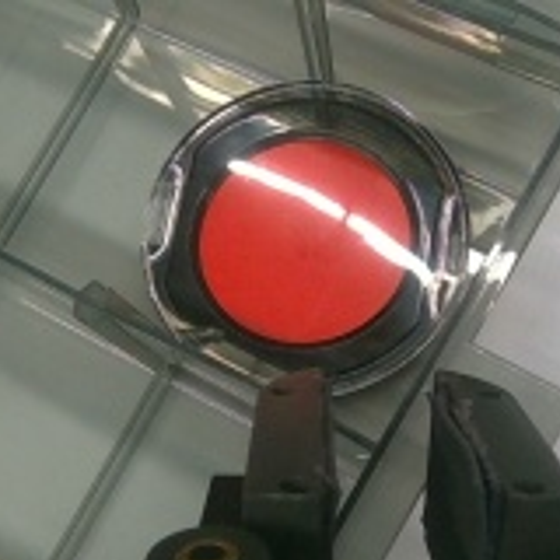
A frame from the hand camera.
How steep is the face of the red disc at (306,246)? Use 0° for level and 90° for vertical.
1 deg
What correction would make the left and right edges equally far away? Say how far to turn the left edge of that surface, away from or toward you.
Turn it toward me by 10 deg
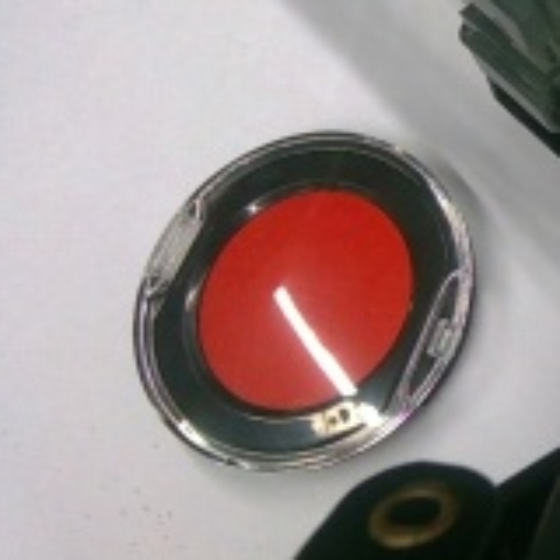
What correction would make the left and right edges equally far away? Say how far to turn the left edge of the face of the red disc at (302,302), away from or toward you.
Turn it toward me by 32 deg
